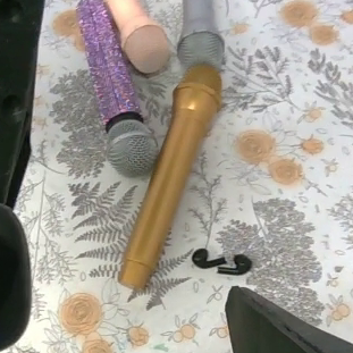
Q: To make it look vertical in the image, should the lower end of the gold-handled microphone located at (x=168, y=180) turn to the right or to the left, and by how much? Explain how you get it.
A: Ends: lower (x=131, y=288); upper (x=208, y=65)
Result: turn it right by 19°
